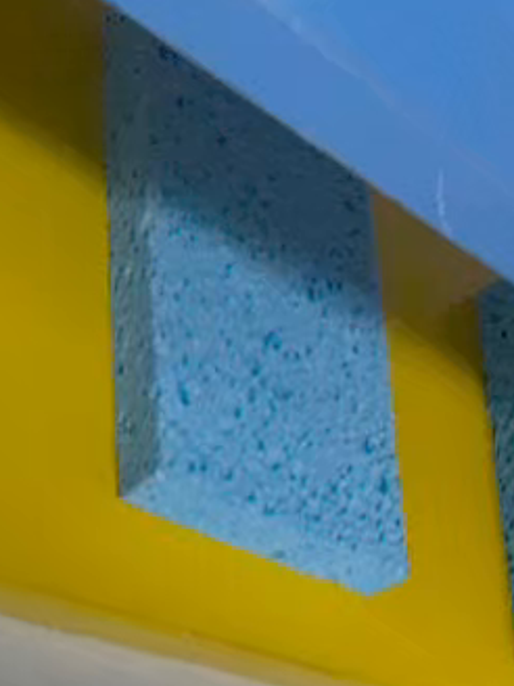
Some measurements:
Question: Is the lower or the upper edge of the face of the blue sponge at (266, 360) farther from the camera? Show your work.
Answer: Normal (right, down, forward): [0.68, -0.42, -0.60]
Result: The upper edge

